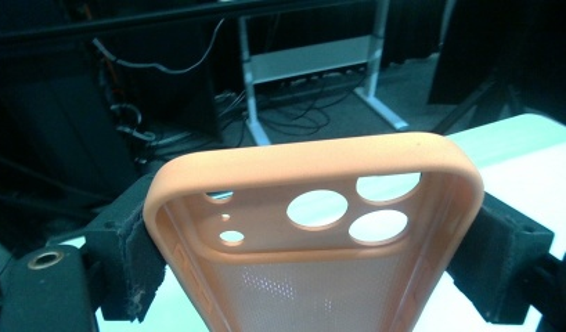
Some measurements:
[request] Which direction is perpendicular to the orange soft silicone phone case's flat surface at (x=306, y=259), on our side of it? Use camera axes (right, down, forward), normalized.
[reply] [0.02, 0.56, -0.82]
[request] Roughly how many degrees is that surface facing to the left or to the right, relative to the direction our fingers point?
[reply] Left by 1 degree
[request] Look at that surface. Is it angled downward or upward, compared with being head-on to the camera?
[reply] Down
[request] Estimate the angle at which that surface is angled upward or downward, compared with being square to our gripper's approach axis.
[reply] Down by 17 degrees
